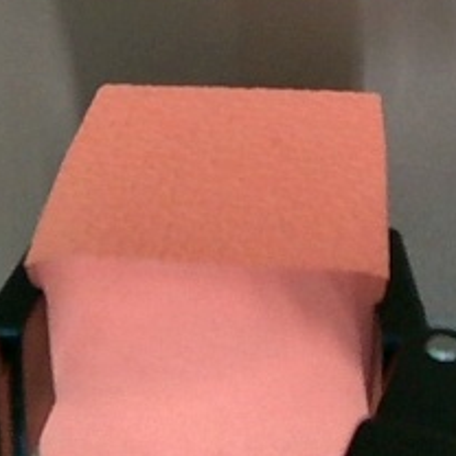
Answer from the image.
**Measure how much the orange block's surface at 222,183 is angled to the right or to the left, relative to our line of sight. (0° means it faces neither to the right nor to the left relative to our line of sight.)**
0 deg

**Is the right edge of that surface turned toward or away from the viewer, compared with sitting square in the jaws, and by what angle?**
3 deg away

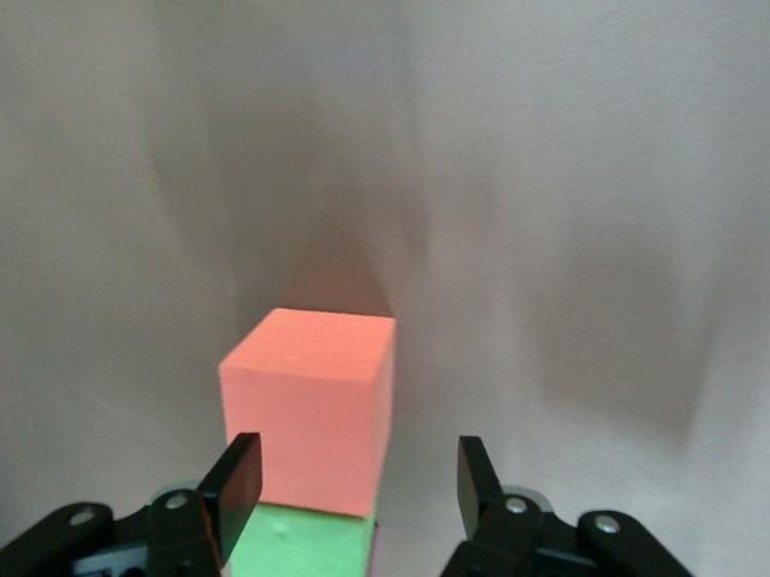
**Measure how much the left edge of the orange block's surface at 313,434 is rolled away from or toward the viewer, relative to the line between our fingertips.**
8 deg away

